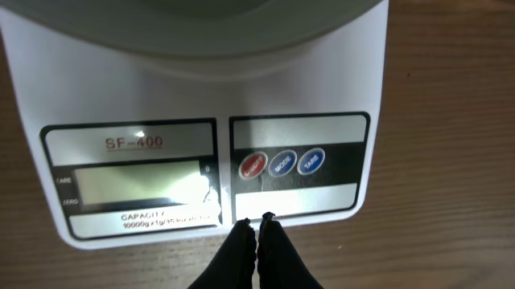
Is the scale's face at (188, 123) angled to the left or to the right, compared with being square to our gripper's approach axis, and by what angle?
11 deg right
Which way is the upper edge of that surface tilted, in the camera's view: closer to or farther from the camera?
closer
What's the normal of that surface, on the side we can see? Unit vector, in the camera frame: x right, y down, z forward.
(0.19, 0.31, -0.93)
